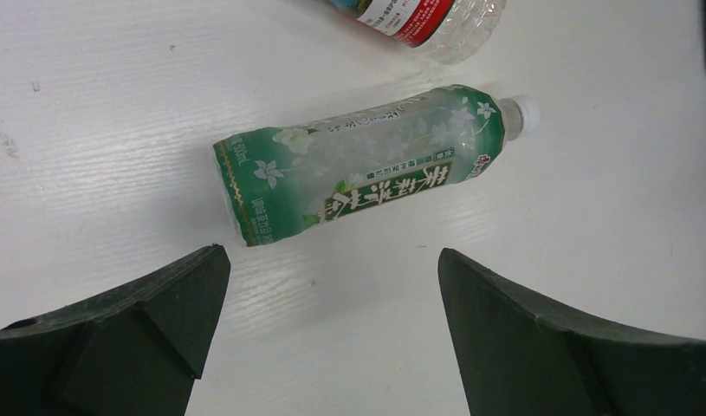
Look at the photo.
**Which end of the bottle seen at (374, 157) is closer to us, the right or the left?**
the left end

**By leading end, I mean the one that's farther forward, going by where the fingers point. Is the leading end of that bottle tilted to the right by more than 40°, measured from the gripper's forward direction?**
yes

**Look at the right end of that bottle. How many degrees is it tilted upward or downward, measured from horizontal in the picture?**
17° upward

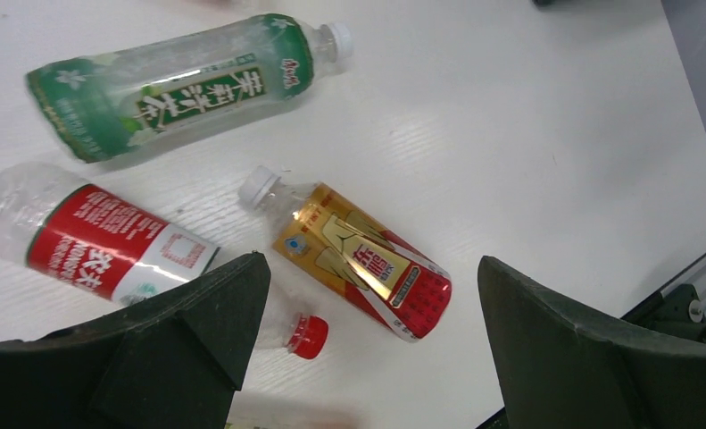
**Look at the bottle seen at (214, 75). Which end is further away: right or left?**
the right end

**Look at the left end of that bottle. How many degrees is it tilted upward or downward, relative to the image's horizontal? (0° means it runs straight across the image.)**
16° downward

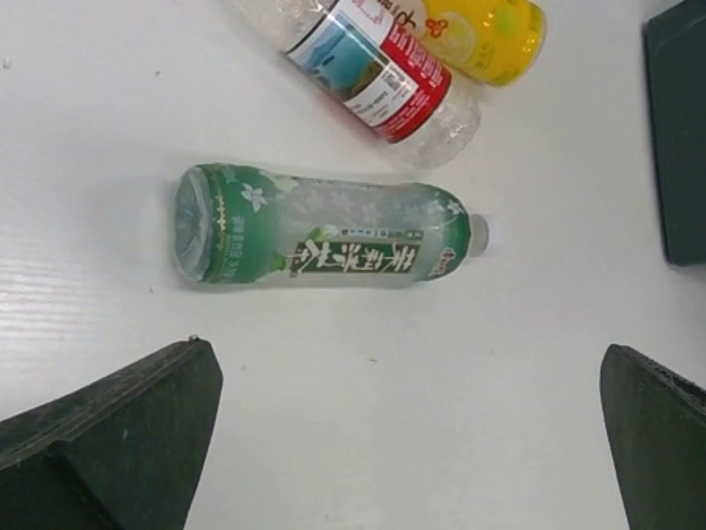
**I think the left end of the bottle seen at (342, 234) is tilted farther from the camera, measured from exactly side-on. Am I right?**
no

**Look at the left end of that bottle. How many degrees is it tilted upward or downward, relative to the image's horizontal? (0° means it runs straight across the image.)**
2° upward

